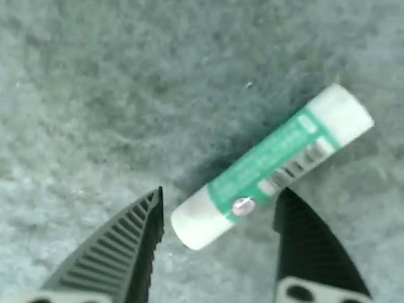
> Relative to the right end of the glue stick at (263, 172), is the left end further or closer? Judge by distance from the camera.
Further.
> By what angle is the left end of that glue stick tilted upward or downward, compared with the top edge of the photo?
38° downward.
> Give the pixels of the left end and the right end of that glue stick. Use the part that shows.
(178, 237) and (357, 100)
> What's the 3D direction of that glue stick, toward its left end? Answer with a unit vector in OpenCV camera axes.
[-0.73, 0.63, 0.27]
